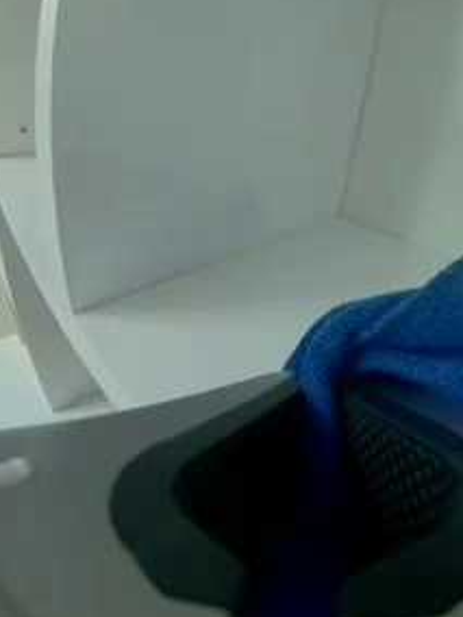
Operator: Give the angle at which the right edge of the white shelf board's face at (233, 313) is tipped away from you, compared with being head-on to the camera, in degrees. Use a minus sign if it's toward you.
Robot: 6
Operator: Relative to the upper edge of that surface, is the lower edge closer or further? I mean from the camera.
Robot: Closer.
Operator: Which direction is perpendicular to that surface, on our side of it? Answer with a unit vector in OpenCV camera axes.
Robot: x=0.06, y=-0.79, z=-0.61
